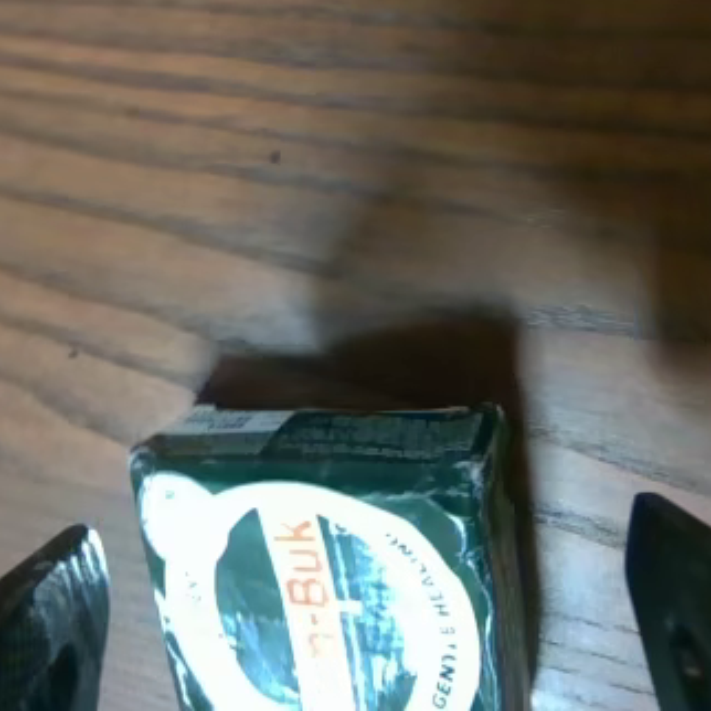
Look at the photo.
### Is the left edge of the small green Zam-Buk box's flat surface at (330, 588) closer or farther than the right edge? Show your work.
Normal (right, down, forward): x=-0.26, y=0.29, z=-0.92
Result: Farther

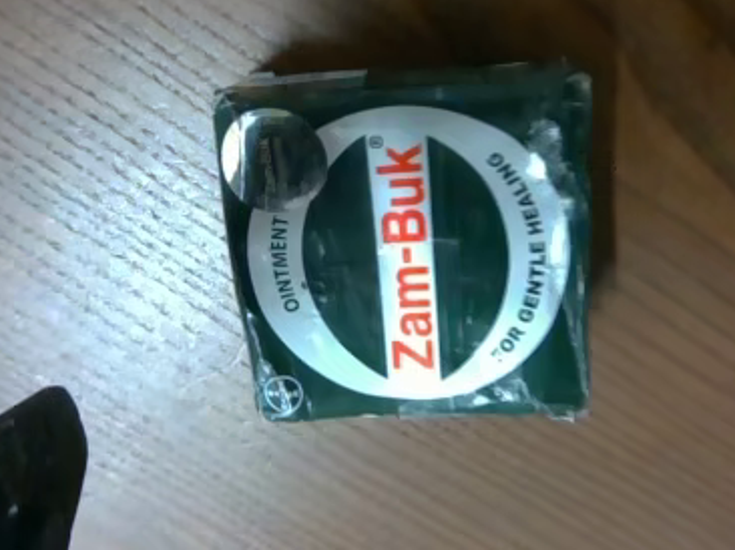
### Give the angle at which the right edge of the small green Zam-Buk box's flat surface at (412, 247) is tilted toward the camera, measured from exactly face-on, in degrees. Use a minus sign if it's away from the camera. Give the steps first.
Normal (right, down, forward): x=-0.08, y=0.39, z=-0.92
Result: 1

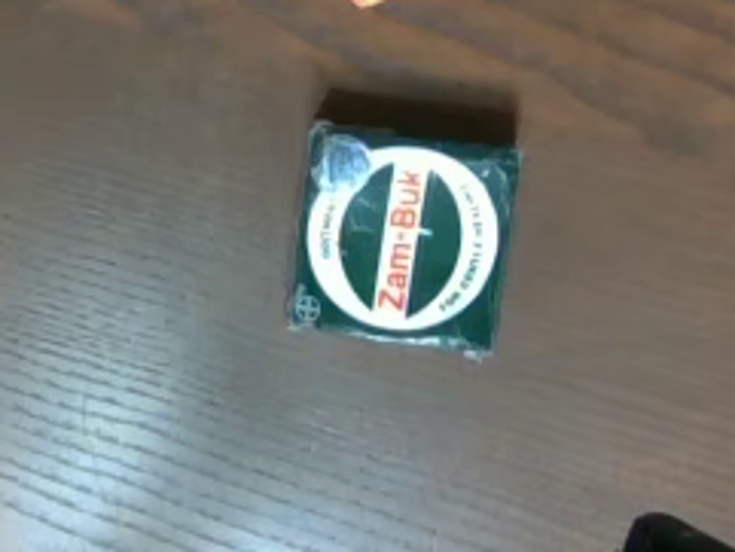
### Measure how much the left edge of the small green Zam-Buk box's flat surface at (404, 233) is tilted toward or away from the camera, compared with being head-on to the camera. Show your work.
Normal (right, down, forward): x=0.06, y=0.22, z=-0.97
Result: 6 deg toward

